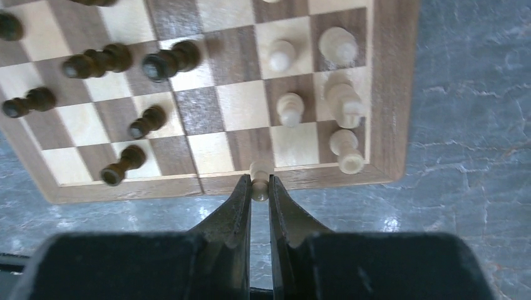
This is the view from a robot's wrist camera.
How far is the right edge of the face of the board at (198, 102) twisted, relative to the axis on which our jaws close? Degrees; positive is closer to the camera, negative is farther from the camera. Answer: 6
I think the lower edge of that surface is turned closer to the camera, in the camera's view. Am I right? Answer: nope
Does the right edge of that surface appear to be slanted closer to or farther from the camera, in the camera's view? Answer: closer
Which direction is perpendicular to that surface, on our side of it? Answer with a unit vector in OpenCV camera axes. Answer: [-0.10, 0.46, -0.88]
